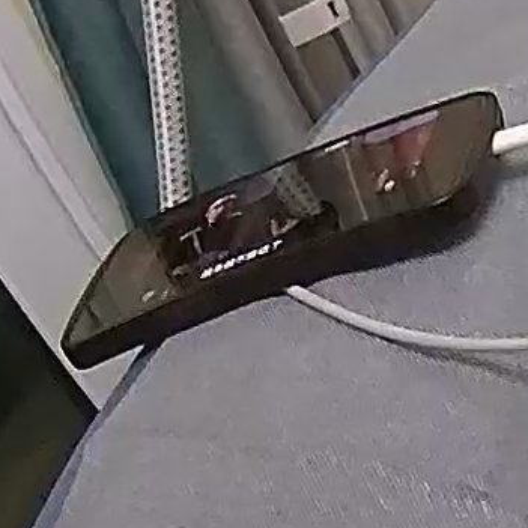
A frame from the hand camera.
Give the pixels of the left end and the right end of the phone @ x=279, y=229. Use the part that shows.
x=58, y=335 and x=510, y=143
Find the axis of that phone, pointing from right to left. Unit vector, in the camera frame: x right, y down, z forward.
x=-0.87, y=0.31, z=0.38
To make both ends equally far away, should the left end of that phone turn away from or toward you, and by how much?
turn it toward me by 22 deg
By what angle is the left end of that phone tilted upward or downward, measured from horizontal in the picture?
down by 23 deg
